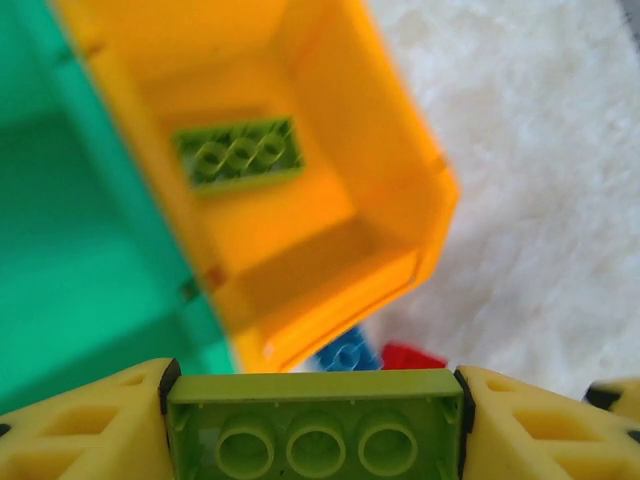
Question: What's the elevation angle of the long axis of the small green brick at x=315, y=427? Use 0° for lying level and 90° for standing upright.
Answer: 22°

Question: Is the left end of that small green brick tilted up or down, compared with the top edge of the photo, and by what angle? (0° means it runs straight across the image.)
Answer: 1° down

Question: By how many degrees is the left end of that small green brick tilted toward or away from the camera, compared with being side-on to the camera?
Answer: 1° away from the camera

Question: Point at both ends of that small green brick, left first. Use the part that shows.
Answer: x=164, y=430 and x=467, y=423

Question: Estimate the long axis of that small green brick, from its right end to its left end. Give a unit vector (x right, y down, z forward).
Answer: [-1.00, 0.03, 0.00]

